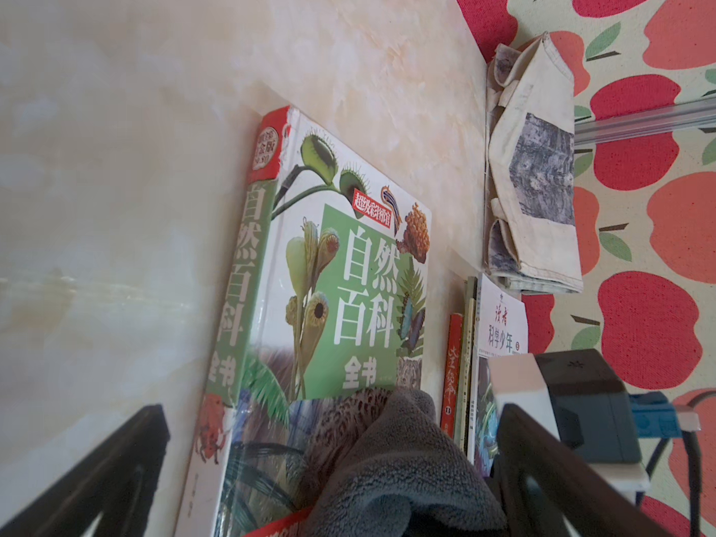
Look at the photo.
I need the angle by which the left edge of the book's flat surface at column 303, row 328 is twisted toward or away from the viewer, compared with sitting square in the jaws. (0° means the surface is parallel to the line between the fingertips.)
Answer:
Toward by 49 degrees
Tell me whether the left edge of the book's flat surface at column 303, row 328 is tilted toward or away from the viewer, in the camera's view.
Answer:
Toward
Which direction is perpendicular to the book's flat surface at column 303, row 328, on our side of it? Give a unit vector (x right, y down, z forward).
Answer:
(0.80, 0.03, -0.60)
